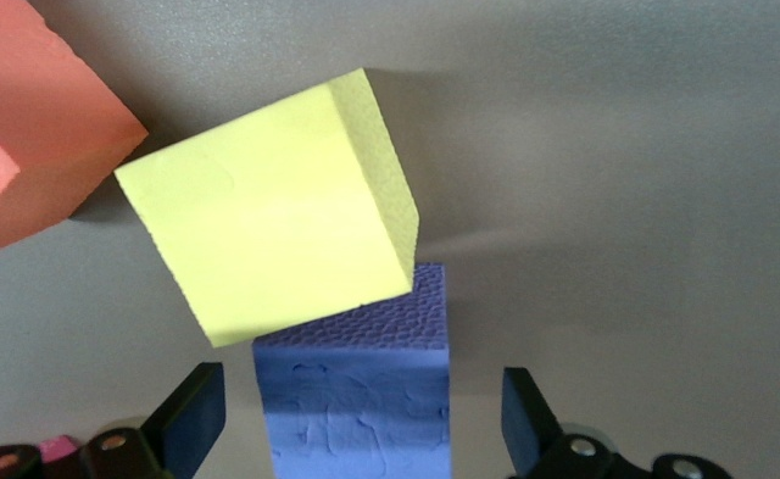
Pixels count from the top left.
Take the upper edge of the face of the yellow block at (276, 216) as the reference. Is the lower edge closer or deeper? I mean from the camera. Deeper.
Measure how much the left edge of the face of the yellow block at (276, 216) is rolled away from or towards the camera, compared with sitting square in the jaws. 5° away.
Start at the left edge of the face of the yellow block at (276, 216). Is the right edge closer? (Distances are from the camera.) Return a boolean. True
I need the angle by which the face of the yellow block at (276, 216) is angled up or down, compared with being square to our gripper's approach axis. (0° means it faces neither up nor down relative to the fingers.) 14° down.
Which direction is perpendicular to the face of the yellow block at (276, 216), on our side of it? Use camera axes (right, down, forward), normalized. x=-0.09, y=0.38, z=-0.92
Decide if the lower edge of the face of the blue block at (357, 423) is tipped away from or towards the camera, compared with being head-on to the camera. Away.
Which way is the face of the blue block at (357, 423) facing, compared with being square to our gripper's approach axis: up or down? Down.
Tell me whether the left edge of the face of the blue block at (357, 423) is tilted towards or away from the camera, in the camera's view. Away.
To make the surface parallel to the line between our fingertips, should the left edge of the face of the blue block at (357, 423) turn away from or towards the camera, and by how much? Turn it 5° towards the camera.
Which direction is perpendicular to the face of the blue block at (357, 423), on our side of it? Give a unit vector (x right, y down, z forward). x=-0.09, y=0.38, z=-0.92
